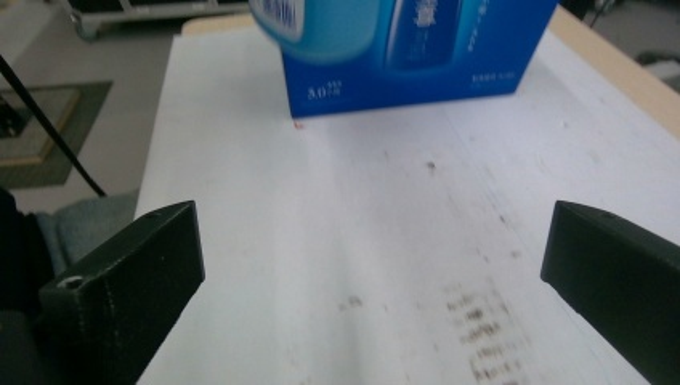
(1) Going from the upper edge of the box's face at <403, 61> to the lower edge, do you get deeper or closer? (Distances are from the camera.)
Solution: deeper
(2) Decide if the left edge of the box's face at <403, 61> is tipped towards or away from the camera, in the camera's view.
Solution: towards
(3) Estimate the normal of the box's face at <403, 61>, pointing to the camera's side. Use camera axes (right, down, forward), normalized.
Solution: (0.17, 0.78, -0.61)
